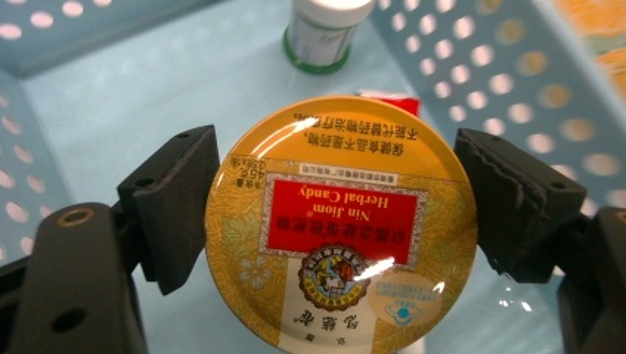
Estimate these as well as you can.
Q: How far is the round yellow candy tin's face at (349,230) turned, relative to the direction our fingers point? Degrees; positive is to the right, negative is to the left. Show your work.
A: Normal (right, down, forward): [-0.01, 0.00, -1.00]
Fingers: [0.00, -0.30, 0.95]
Result: 0
